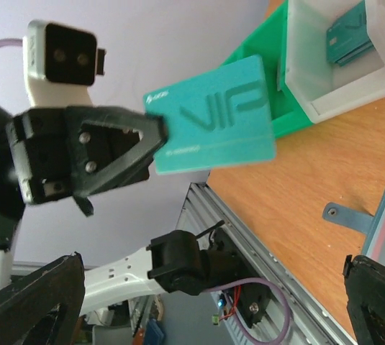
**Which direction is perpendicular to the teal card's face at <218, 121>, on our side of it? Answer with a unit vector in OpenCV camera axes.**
(-0.58, 0.14, -0.80)

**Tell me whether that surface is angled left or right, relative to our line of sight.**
left

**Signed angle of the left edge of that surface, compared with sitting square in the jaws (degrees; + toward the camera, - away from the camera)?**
-31

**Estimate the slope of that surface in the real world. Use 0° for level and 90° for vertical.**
37 deg

